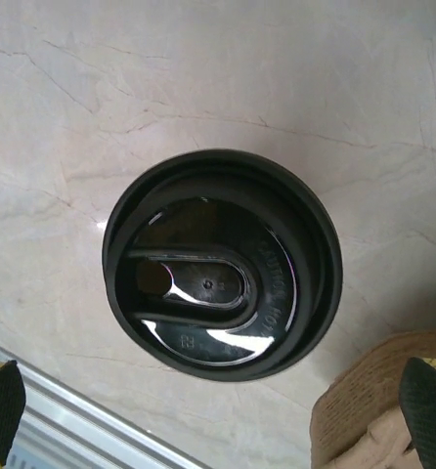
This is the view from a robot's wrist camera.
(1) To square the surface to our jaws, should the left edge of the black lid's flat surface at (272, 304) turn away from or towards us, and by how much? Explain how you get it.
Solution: Normal (right, down, forward): x=-0.25, y=0.24, z=-0.94
Line between the fingertips: x=1.00, y=-0.01, z=0.02
Result: turn it 16 degrees towards us
